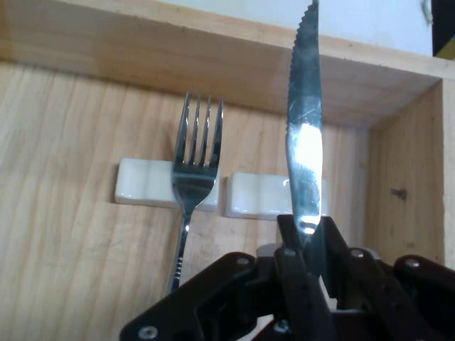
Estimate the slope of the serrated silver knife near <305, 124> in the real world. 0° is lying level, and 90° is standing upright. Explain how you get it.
Ends: lower <305, 239>; upper <306, 0>
Axis, upper to lower (right, down, forward): [-0.02, 1.00, -0.08]
Up: [0.11, -0.33, -0.94]
Result: 14°
